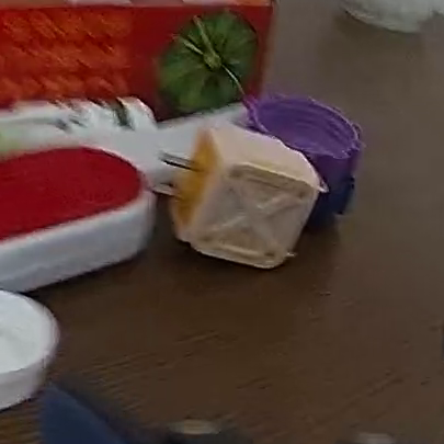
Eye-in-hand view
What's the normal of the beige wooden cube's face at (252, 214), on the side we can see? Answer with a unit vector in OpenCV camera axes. x=0.25, y=0.49, z=-0.84
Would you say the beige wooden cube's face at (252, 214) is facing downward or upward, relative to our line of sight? downward
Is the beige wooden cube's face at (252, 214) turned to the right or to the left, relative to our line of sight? to the right
